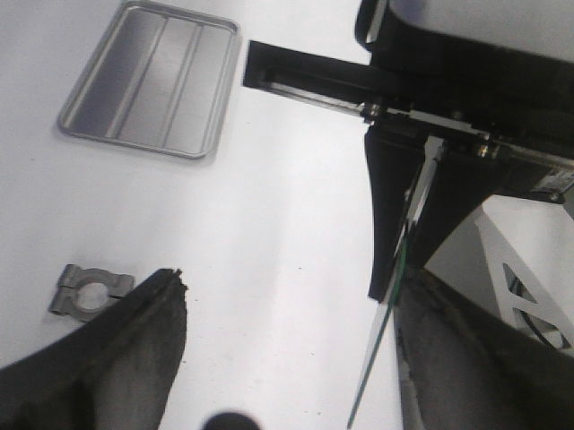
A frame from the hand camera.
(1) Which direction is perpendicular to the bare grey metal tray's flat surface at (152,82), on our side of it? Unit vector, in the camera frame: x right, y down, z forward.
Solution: [0.18, -0.55, -0.82]
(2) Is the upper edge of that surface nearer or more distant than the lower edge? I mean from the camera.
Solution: more distant
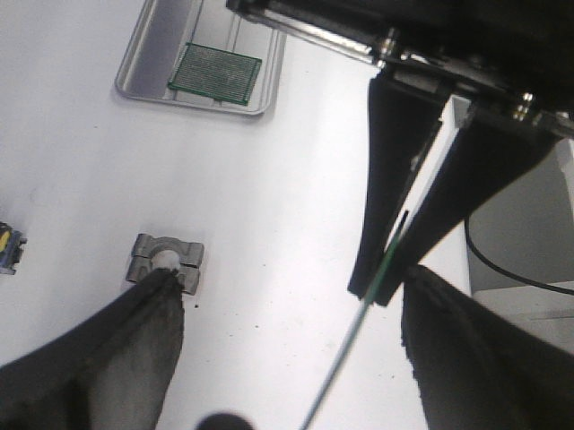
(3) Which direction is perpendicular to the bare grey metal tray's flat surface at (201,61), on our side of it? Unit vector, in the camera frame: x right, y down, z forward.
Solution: [0.06, -0.42, -0.91]
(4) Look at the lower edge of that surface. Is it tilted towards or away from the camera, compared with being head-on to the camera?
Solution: towards
